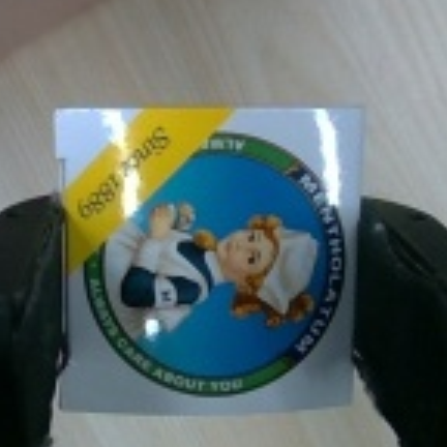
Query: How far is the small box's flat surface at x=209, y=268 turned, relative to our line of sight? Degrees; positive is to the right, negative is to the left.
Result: 4
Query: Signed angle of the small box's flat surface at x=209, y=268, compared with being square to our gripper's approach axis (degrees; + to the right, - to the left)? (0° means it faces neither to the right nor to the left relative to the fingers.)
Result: -2
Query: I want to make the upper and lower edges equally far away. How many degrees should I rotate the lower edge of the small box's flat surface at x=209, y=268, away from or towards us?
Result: Turn it towards us by 10°.
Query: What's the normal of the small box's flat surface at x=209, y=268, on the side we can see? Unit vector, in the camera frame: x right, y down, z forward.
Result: x=0.09, y=0.10, z=-0.99
